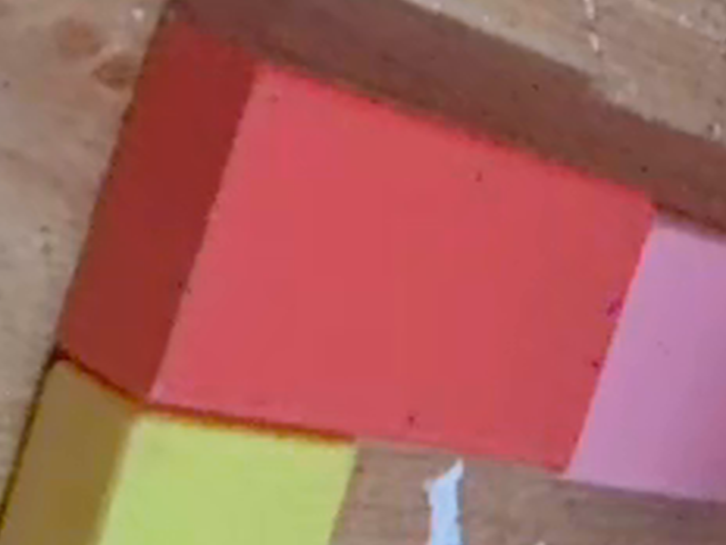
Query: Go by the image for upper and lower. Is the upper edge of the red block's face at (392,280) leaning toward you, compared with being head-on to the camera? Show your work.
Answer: Normal (right, down, forward): (0.66, 0.31, -0.68)
Result: yep
